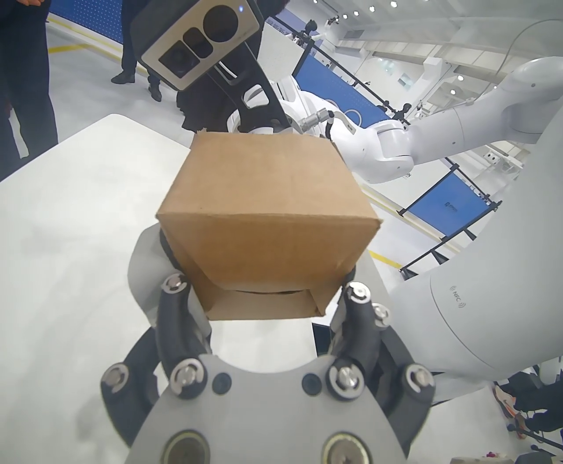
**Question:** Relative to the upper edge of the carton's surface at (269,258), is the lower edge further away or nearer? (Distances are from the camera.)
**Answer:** further away

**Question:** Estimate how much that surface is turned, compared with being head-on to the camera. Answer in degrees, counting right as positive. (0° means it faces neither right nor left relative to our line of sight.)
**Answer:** 3

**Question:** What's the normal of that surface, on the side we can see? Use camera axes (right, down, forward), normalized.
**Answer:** x=0.07, y=0.72, z=-0.69

